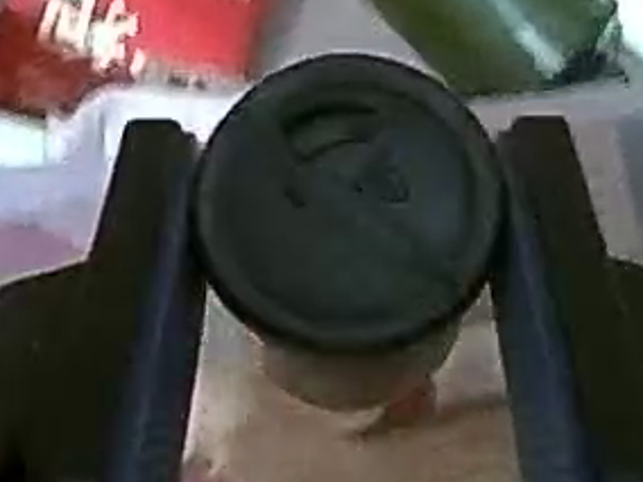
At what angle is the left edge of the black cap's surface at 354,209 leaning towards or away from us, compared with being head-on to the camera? towards by 3°
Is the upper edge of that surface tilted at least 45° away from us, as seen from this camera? no
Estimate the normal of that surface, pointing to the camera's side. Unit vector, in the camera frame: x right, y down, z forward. [0.03, -0.34, -0.94]
